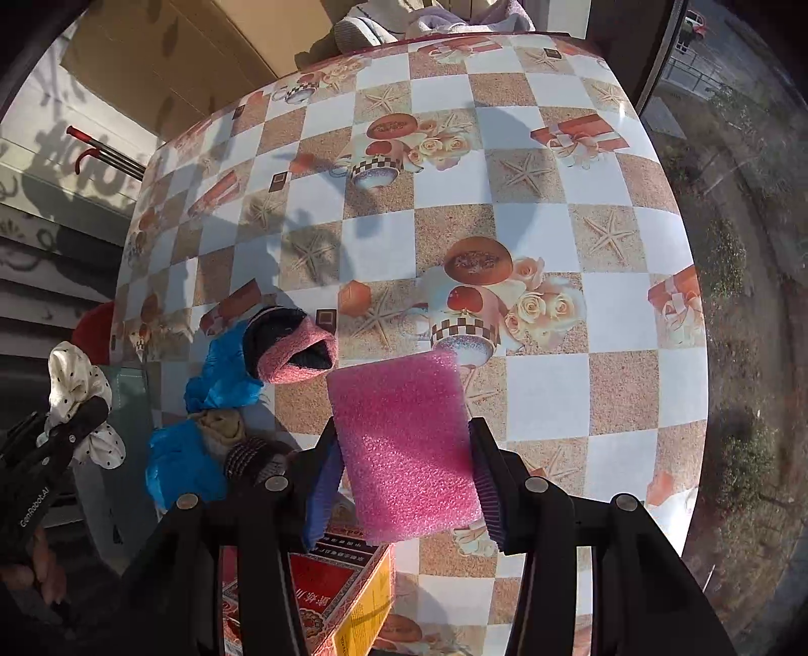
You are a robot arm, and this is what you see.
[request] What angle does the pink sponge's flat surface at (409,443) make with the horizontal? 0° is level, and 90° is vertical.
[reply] 15°
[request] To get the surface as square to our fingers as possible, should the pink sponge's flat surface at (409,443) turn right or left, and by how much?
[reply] turn it 2° left
